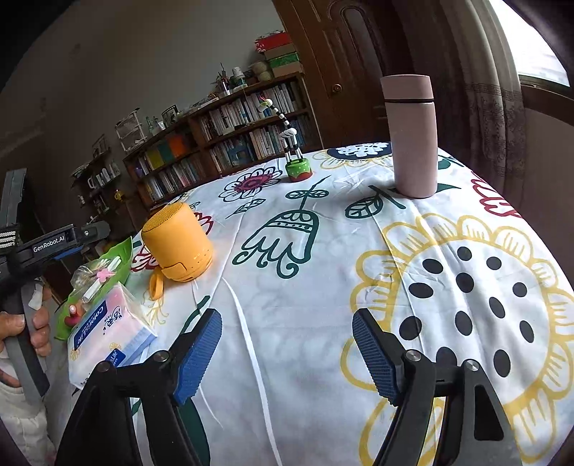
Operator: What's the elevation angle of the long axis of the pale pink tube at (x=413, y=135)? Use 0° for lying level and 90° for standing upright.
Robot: 89 degrees
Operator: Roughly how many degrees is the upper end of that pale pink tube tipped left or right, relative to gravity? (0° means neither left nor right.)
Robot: 1 degree right
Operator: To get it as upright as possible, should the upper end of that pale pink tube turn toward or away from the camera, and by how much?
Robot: 0 degrees
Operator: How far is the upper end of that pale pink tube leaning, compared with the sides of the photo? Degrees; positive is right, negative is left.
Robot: -5
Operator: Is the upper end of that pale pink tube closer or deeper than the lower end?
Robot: closer
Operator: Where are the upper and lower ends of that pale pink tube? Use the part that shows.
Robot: (x=404, y=74) and (x=415, y=198)
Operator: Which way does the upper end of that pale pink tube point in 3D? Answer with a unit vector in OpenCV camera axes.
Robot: x=-0.28, y=-0.79, z=-0.55
